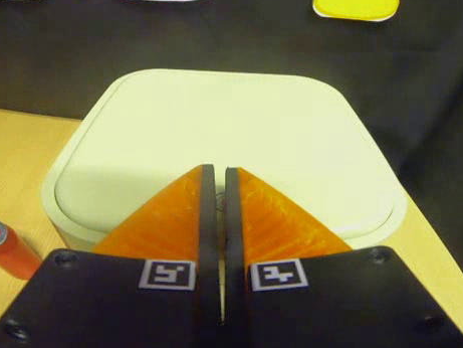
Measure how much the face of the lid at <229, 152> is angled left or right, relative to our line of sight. right by 7°
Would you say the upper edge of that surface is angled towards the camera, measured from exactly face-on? no
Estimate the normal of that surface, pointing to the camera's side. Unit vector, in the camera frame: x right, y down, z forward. [0.09, -0.68, -0.73]
